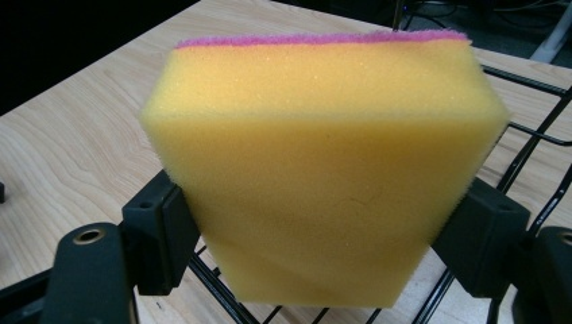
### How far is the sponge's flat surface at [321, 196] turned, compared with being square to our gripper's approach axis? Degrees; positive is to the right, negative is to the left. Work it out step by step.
Normal (right, down, forward): (-0.08, 0.74, -0.66)
Fingers: (-0.01, -0.31, 0.95)
Result: -6

